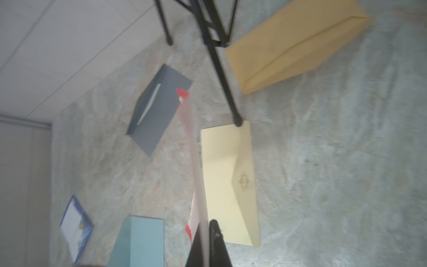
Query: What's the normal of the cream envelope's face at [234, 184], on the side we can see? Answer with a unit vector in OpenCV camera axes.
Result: [-0.38, -0.18, -0.91]
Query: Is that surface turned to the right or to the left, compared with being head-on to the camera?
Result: Left
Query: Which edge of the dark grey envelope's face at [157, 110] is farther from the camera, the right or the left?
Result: Left
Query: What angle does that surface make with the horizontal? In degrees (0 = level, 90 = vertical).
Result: 1 degree
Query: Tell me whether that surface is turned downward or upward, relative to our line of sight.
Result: Up
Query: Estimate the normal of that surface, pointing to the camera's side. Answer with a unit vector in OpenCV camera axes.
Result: [-0.37, -0.17, -0.92]
